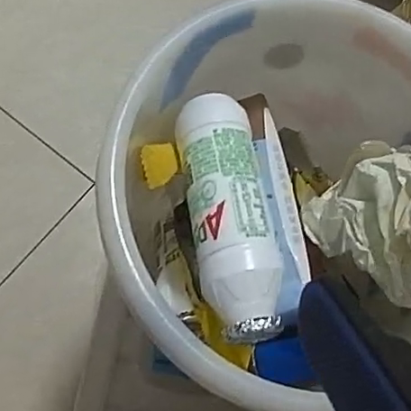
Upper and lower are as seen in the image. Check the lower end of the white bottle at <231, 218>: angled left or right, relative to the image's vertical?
right

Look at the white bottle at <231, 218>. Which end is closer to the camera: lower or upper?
lower

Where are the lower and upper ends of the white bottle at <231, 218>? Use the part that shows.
<248, 344> and <210, 93>

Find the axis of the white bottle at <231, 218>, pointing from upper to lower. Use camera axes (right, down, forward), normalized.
x=0.13, y=0.91, z=-0.39

